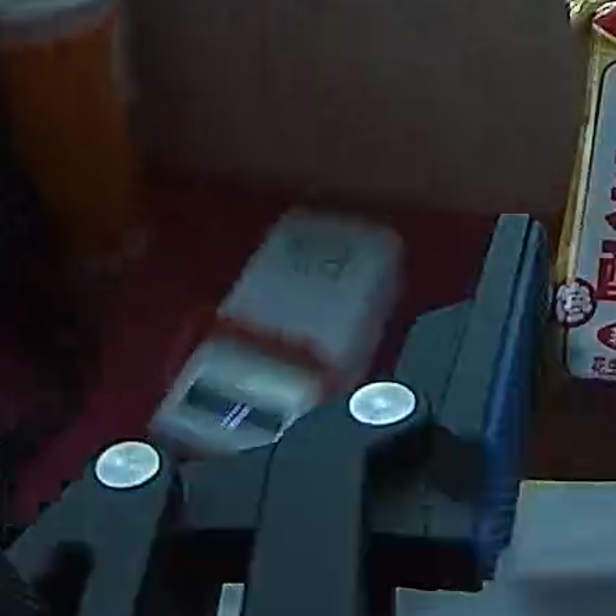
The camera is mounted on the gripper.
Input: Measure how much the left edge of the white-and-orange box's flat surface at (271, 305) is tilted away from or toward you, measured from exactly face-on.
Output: 9° away
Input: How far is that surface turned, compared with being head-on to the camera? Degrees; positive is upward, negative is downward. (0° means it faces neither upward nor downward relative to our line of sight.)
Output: 43
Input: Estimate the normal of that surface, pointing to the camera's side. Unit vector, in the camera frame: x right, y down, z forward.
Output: x=-0.09, y=-0.67, z=-0.73
